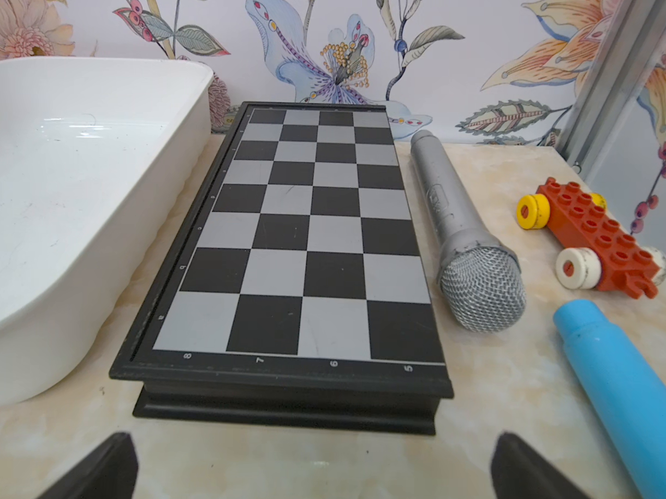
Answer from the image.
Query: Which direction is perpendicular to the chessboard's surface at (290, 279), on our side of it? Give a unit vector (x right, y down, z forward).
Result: (0.03, -0.76, -0.65)
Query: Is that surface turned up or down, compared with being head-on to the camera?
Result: Up.
